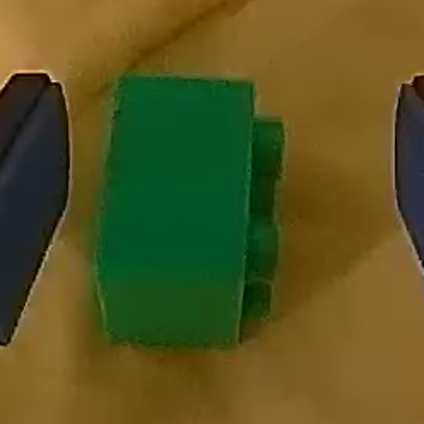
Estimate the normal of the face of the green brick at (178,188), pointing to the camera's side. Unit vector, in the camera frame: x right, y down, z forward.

x=0.01, y=-0.29, z=-0.96

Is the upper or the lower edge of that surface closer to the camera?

Lower

